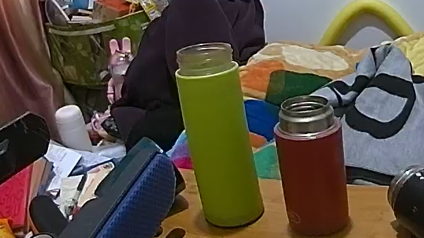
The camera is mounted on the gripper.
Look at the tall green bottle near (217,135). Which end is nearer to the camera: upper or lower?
The upper end

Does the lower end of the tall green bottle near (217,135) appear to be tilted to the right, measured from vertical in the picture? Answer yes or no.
Yes

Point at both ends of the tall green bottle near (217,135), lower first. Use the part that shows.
(237,226) and (202,43)

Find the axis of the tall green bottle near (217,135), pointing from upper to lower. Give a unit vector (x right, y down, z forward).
x=0.16, y=0.93, z=0.32

